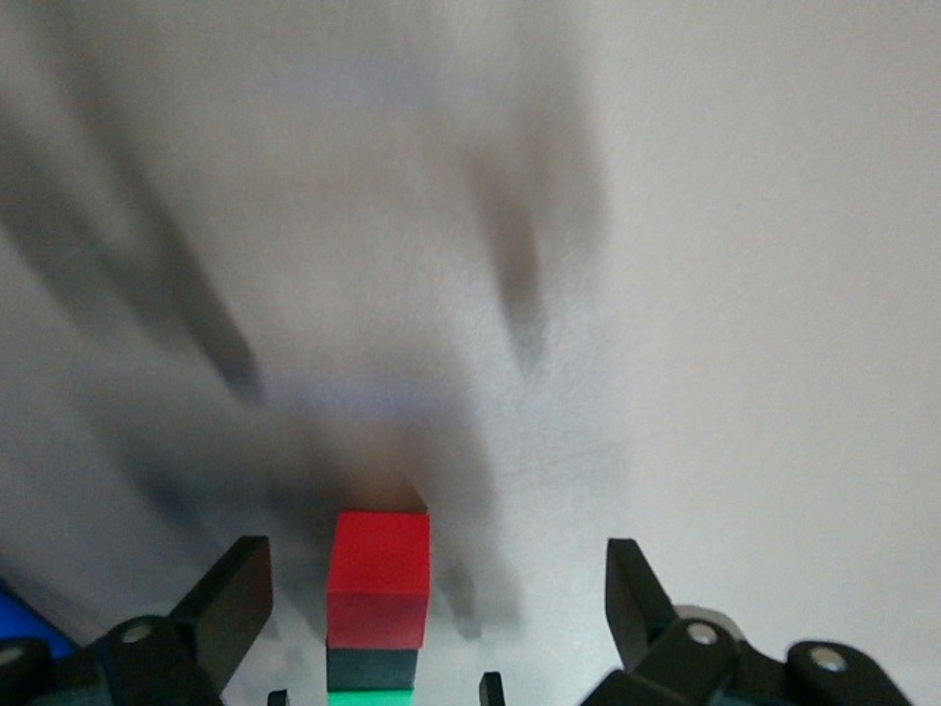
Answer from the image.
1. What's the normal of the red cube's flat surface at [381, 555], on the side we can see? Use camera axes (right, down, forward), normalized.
(0.13, -0.89, -0.45)
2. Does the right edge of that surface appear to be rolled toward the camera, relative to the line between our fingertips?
no
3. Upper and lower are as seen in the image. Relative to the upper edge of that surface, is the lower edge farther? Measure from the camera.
no
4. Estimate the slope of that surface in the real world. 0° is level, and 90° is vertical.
84°
